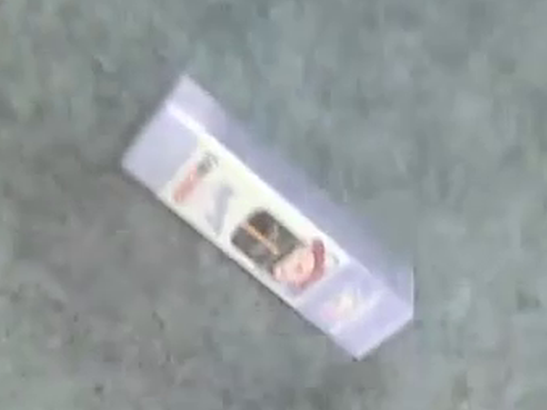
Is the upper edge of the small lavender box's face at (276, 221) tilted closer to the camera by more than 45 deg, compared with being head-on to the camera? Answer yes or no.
no
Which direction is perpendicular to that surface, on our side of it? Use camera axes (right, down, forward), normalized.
x=-0.13, y=0.47, z=-0.87
